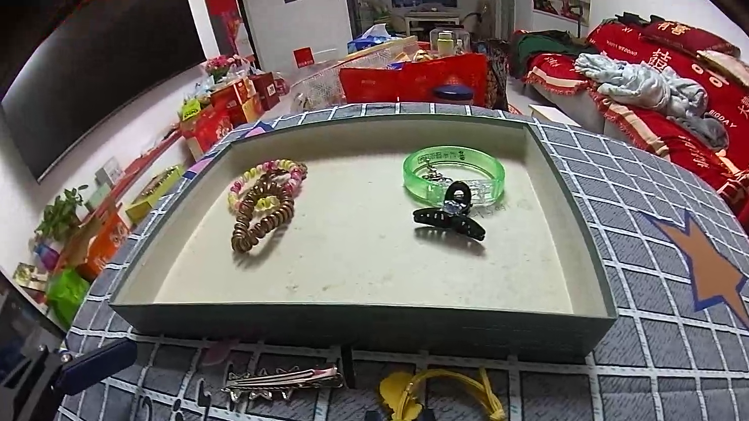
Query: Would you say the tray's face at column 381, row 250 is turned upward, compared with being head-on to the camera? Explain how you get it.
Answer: Normal (right, down, forward): [-0.13, -0.79, -0.60]
Result: yep
